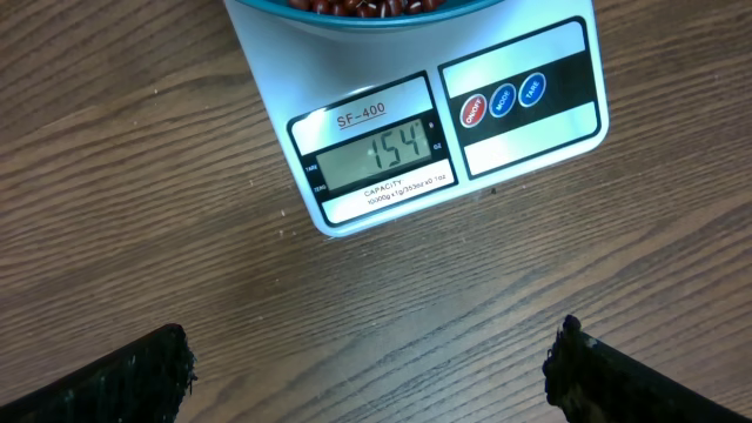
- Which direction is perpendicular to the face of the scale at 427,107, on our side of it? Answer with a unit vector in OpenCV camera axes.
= [0.05, 0.29, -0.96]
